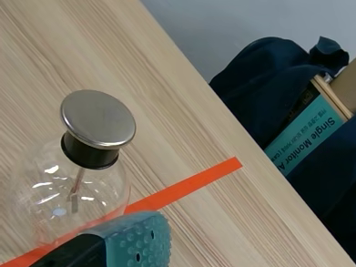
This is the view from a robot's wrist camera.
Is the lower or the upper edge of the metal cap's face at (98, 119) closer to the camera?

lower

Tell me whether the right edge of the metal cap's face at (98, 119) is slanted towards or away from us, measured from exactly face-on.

away

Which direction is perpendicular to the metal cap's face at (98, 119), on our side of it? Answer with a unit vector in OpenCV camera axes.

x=0.39, y=-0.61, z=-0.69

